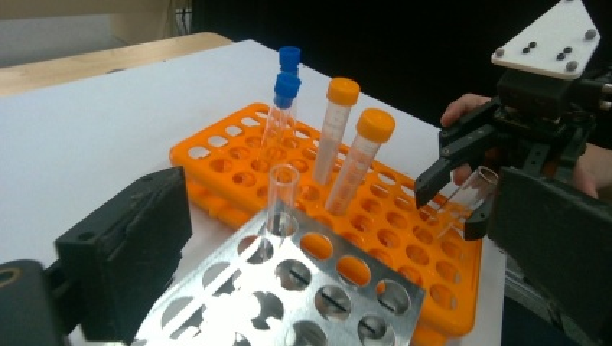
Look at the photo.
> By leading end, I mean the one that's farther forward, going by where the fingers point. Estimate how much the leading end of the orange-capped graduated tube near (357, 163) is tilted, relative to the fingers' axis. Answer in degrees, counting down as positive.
61
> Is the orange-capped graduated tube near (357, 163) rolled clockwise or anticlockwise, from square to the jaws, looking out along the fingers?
clockwise
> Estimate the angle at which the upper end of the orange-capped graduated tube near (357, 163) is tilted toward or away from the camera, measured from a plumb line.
6° toward the camera
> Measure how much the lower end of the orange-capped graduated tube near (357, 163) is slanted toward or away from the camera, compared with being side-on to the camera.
41° away from the camera
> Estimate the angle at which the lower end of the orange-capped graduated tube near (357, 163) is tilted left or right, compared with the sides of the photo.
26° left
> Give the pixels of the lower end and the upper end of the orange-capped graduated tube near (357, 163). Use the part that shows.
(332, 213) and (383, 111)
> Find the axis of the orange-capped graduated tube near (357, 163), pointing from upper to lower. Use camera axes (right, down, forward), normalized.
[-0.23, 0.67, 0.71]
